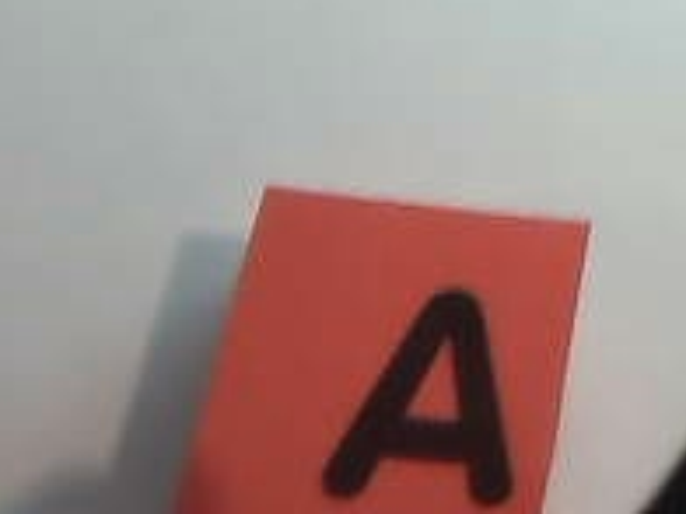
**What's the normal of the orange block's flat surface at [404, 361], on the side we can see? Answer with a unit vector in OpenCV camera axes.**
x=0.03, y=-0.25, z=-0.97

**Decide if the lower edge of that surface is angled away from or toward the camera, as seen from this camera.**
Toward

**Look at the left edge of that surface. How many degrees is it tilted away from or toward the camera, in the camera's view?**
3° toward

